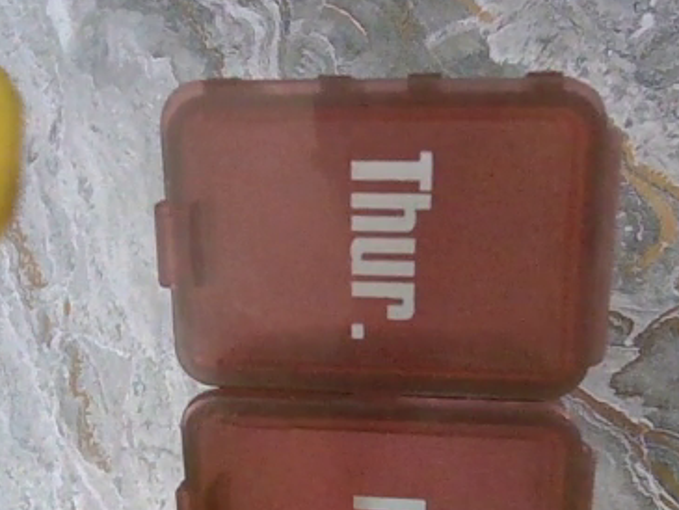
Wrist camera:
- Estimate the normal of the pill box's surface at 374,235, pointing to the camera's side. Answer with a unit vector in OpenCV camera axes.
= (-0.19, 0.14, -0.97)
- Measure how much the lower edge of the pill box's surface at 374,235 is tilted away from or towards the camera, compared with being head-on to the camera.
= 7° away from the camera.
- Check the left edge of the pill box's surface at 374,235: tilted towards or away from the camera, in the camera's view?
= Away from the camera.
